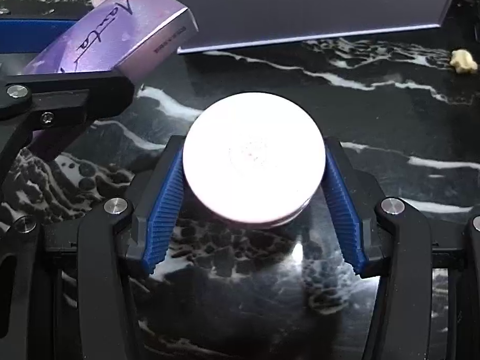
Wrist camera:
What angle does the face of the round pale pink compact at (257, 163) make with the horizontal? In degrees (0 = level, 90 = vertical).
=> 6 degrees
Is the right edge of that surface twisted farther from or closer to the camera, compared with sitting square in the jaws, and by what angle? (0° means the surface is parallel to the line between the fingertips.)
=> Closer to the camera by 3 degrees
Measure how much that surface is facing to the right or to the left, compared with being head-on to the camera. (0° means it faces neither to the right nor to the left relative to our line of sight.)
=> To the left by 2 degrees
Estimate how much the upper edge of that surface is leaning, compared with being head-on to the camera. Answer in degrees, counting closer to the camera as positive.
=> -18
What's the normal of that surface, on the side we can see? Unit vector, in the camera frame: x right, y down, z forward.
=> (-0.08, -0.26, -0.96)
